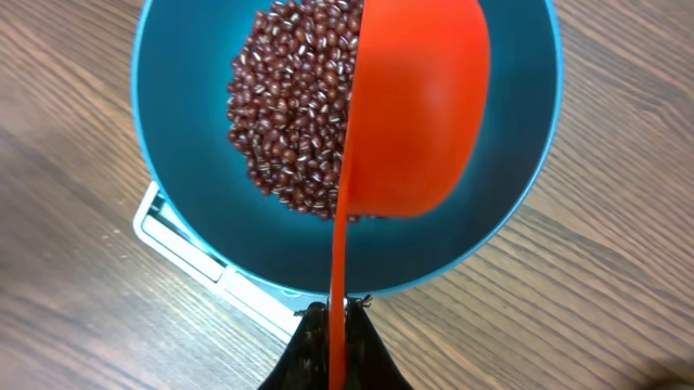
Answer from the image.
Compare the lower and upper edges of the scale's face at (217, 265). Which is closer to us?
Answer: Upper
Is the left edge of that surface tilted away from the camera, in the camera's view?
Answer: Yes
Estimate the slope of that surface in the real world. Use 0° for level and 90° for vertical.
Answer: 6 deg
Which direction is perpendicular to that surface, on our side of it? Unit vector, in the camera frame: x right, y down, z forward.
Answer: [-0.15, 0.17, -0.97]
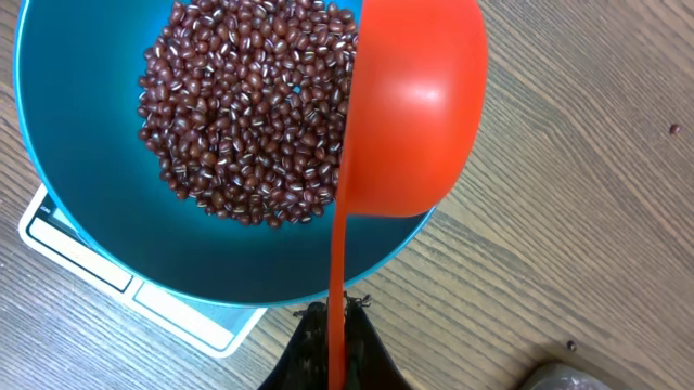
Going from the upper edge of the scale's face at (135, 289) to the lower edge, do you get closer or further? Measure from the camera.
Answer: Further
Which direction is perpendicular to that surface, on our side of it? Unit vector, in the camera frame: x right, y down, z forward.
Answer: [0.03, 0.21, -0.98]
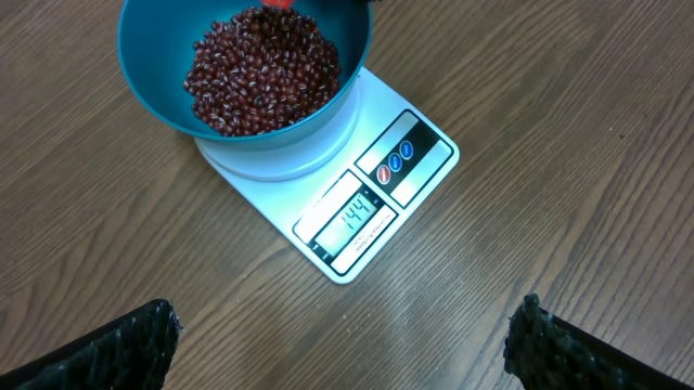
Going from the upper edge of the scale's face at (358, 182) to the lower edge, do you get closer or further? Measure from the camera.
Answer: Closer
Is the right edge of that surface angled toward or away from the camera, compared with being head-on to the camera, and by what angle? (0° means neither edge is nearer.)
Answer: 4 deg away
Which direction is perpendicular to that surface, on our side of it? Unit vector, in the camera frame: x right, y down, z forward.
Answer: [0.04, -0.18, -0.98]
